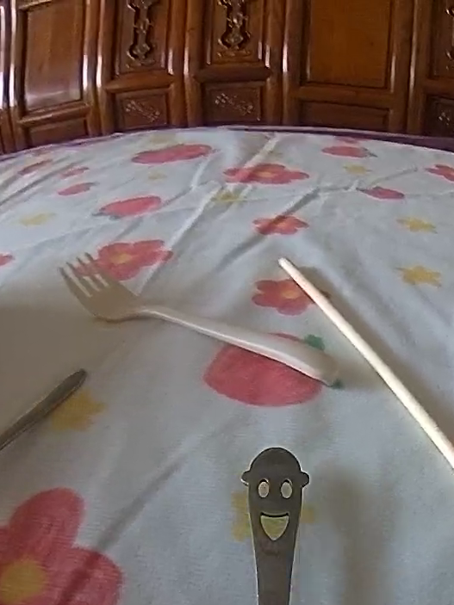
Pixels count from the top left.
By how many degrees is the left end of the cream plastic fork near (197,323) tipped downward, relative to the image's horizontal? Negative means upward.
-17

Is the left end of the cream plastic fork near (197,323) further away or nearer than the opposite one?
Further away.

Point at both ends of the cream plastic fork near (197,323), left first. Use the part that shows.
(54,287) and (338,371)

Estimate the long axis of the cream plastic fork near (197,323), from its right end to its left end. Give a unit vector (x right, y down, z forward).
x=-0.76, y=-0.23, z=0.60

